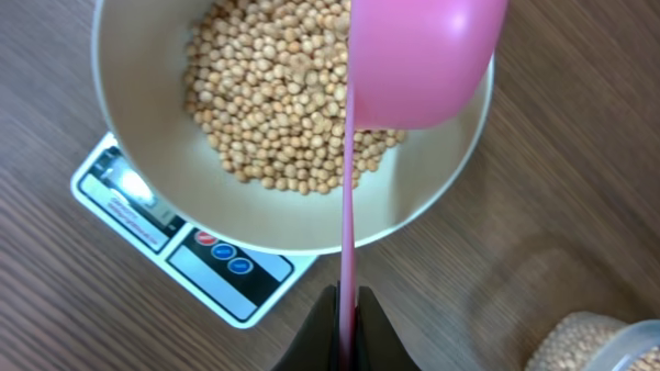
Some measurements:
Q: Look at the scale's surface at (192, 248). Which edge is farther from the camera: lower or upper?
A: Lower
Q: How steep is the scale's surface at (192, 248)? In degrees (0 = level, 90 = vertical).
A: 7°
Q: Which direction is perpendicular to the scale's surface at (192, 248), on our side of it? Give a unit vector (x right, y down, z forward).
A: [-0.04, 0.17, -0.99]
